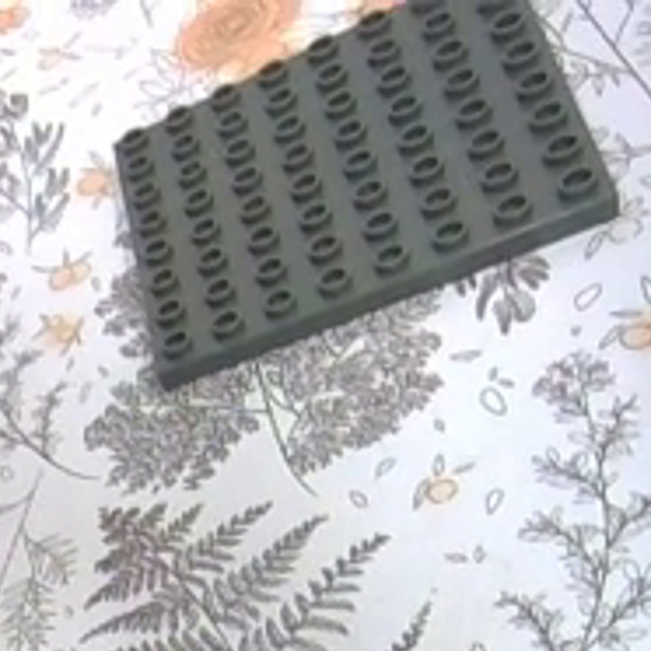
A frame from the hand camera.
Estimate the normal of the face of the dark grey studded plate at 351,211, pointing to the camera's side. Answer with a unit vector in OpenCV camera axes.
(-0.22, -0.68, -0.70)
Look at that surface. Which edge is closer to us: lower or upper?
Lower.
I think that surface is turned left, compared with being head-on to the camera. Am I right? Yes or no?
Yes.
